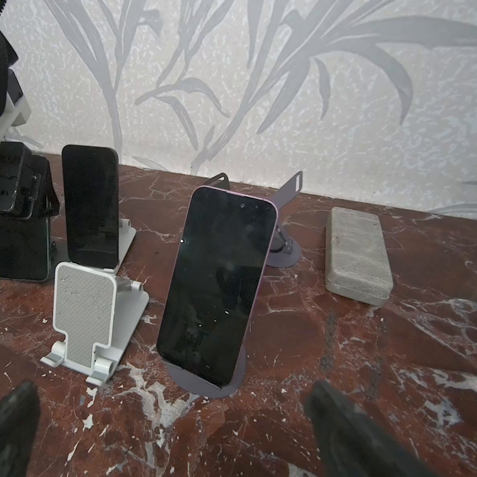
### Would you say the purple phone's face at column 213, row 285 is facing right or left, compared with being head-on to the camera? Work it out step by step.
Normal (right, down, forward): [-0.12, 0.01, -0.99]
Result: left

